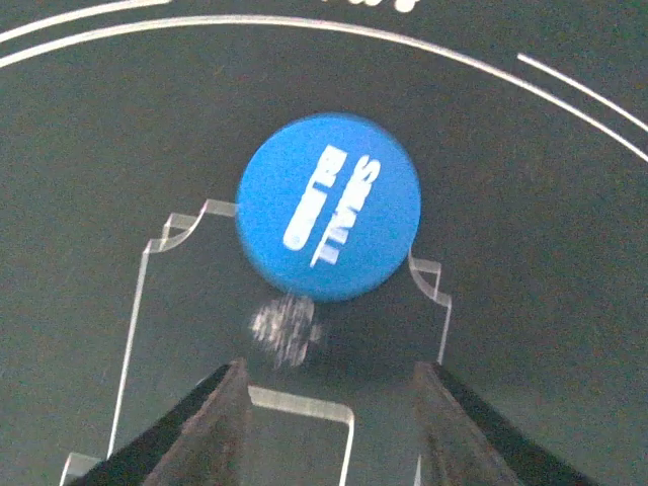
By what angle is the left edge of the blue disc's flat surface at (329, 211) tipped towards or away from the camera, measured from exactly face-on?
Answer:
0°
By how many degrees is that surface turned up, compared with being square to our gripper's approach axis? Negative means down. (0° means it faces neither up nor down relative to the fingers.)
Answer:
27
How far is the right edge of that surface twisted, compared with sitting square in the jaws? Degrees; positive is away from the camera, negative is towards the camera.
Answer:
0
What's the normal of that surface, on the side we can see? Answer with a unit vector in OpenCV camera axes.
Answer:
[-0.02, -0.02, -1.00]
